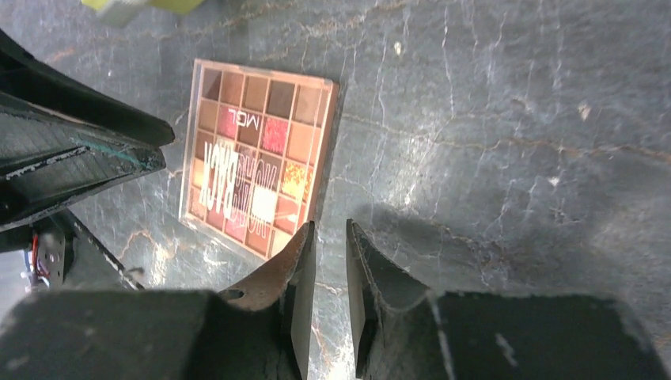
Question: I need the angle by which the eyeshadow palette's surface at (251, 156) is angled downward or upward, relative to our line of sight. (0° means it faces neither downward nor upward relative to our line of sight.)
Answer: Down by 2°.

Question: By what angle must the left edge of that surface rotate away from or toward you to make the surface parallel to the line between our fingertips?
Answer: Turn it toward me by 36°.

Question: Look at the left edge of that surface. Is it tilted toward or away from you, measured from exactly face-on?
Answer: Away.

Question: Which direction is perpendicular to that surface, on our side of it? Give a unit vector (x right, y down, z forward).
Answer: x=-0.59, y=0.09, z=-0.80

